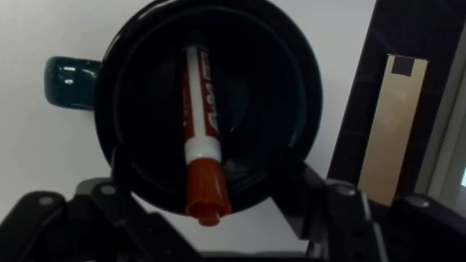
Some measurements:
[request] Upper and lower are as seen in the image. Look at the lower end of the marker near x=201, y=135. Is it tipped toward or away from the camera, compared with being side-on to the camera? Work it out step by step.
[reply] Ends: lower x=208, y=226; upper x=194, y=46
Axis, upper to lower (right, down, forward): x=0.11, y=0.81, z=-0.58
Result: Toward.
